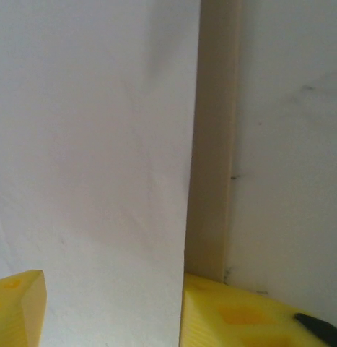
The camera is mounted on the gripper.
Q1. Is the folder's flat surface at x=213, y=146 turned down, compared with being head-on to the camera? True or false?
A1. true

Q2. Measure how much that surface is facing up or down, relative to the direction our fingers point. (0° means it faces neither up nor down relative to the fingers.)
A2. 3° up

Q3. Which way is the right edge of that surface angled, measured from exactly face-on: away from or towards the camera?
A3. towards

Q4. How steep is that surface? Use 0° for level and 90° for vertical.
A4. 1°

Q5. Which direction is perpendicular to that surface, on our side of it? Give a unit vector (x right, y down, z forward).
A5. [-0.32, 0.31, -0.90]

